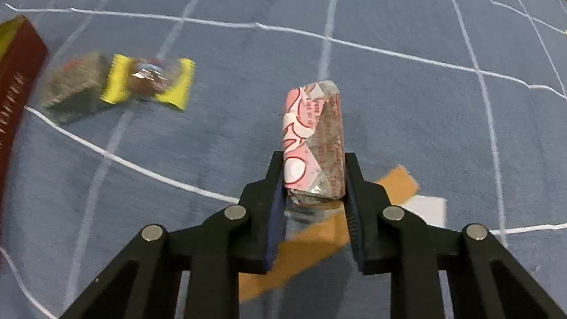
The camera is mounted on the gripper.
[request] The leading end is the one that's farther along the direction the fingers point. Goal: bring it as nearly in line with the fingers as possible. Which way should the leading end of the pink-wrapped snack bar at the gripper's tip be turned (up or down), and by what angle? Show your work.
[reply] Ends: upper [310, 80]; lower [316, 207]
Axis, lower to upper (right, down, forward): x=0.00, y=-0.94, z=0.34
Fingers: x=0.10, y=-0.50, z=0.86
Result: turn it 40 deg down
